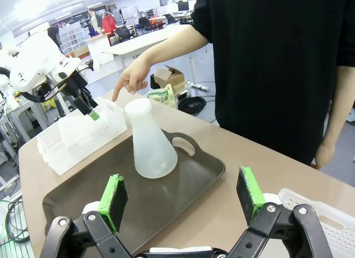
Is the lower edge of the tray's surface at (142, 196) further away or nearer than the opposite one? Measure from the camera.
Nearer
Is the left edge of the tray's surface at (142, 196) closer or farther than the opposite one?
Farther
